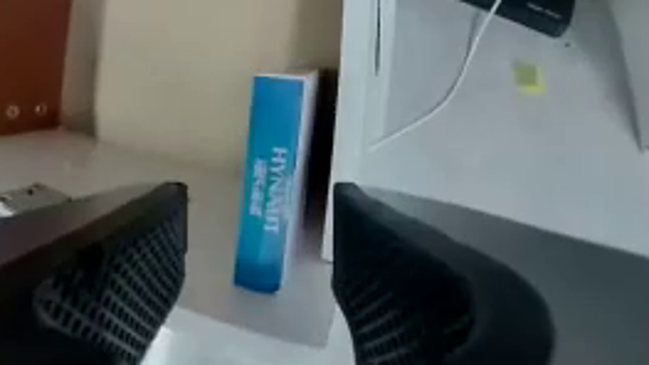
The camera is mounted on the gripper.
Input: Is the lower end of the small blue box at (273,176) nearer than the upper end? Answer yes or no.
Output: No.
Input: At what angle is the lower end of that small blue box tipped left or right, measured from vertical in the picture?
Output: Left by 6 degrees.
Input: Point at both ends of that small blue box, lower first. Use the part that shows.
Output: (260,293) and (284,67)
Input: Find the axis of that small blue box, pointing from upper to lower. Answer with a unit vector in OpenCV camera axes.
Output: x=-0.12, y=0.93, z=0.36
